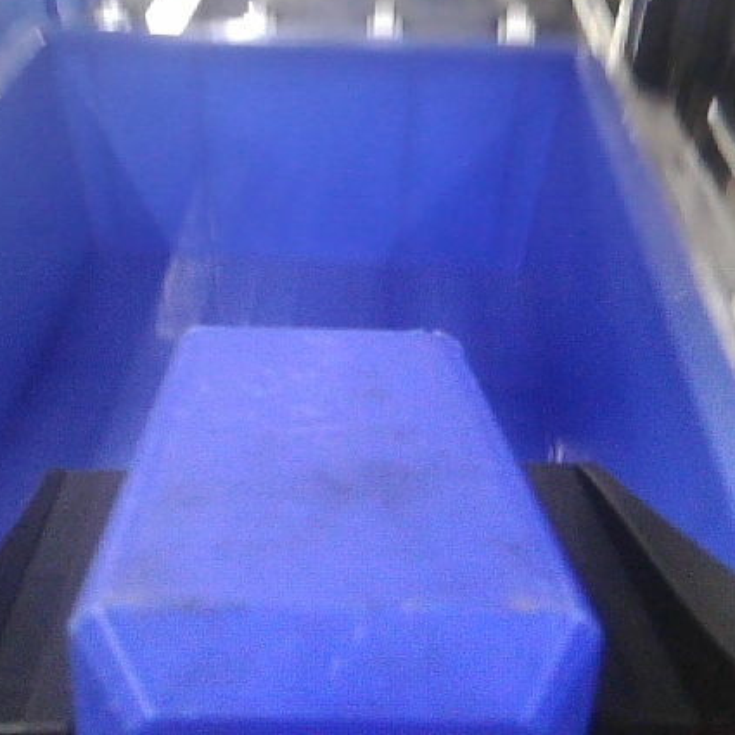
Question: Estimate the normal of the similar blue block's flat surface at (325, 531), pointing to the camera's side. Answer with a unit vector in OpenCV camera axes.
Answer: [0.05, -0.89, -0.45]

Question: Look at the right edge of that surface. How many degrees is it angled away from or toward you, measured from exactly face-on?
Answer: 2° away

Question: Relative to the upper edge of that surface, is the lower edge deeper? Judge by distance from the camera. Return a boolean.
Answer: false

